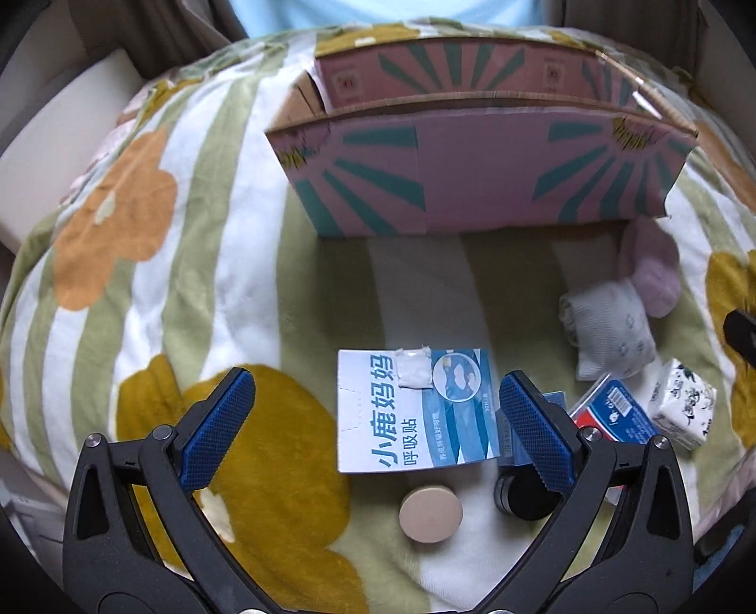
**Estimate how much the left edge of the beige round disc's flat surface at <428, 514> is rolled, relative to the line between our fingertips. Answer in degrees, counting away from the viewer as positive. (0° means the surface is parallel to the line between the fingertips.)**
7

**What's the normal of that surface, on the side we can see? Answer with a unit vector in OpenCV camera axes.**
[-0.12, -0.41, -0.91]

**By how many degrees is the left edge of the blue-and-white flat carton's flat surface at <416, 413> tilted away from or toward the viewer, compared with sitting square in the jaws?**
toward the viewer by 6 degrees

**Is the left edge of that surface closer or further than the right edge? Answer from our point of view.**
closer

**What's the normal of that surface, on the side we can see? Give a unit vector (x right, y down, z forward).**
[0.11, -0.46, -0.88]

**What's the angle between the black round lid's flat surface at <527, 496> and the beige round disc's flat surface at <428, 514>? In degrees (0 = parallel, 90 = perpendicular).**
6 degrees

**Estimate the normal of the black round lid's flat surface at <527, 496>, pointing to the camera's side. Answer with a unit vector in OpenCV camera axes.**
[-0.15, -0.49, -0.86]

